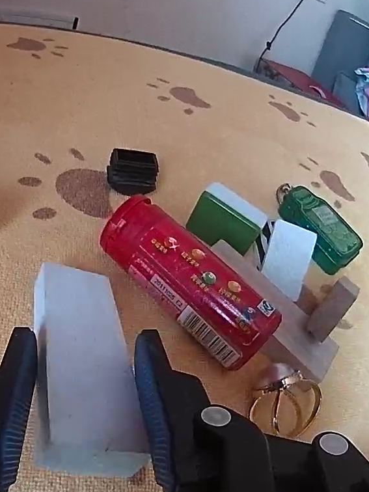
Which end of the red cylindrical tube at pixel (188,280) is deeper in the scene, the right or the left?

the left end

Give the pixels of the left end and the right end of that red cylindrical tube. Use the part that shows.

(114,211) and (261,349)

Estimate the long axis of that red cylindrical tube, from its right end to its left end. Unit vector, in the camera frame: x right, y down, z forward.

[-0.73, -0.64, 0.25]

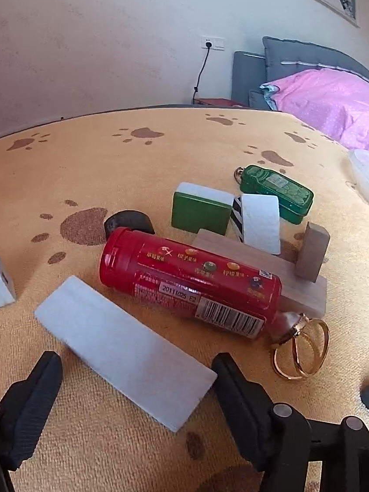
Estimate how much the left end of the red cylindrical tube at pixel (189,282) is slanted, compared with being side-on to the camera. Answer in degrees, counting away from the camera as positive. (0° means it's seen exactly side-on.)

6

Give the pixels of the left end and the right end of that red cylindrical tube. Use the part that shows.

(103,251) and (274,315)

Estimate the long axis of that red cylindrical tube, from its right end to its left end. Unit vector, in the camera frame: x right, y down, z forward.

[-0.94, -0.32, 0.15]

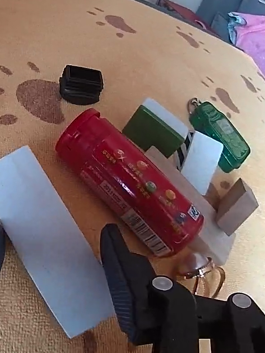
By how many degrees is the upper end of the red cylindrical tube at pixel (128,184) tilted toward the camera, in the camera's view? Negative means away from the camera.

-1

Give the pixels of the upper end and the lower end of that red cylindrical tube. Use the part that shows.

(70,123) and (184,247)

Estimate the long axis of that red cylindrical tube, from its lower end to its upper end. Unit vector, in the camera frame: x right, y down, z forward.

[-0.68, -0.73, 0.02]

